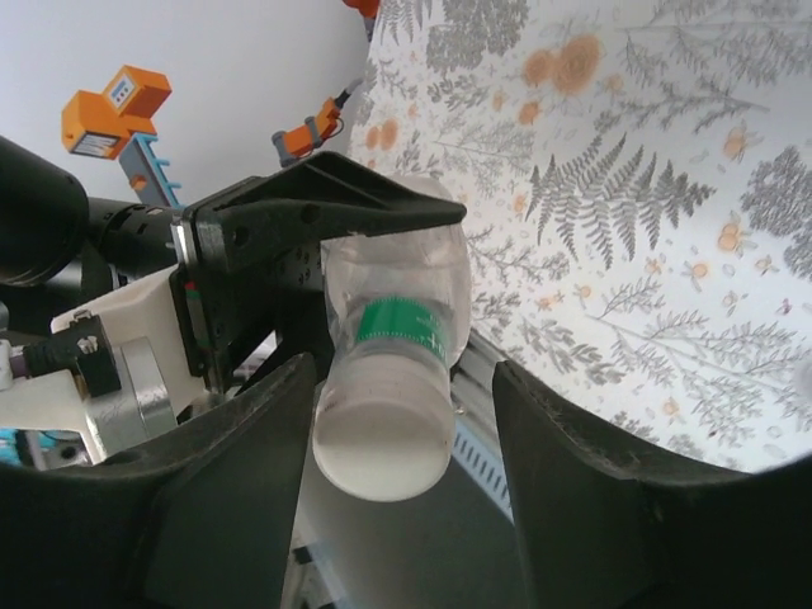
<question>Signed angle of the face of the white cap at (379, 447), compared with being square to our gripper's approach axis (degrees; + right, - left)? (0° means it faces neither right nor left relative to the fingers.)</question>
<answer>-4</answer>
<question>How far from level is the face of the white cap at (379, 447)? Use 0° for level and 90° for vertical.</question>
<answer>55 degrees</answer>
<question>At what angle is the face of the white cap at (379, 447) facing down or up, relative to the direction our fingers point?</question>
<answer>26 degrees up</answer>
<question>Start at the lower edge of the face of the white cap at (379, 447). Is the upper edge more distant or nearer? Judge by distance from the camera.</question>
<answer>nearer</answer>
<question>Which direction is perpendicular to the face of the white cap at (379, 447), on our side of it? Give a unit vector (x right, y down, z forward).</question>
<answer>(-0.07, 0.41, -0.91)</answer>
